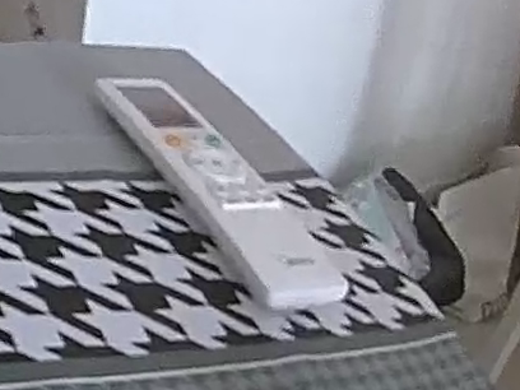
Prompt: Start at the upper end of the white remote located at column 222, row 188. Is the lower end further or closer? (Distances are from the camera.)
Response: closer

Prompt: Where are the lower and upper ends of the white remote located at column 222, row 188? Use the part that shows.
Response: column 324, row 317 and column 108, row 67

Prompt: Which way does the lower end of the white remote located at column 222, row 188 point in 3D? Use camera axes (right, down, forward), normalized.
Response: [0.54, 0.54, -0.65]

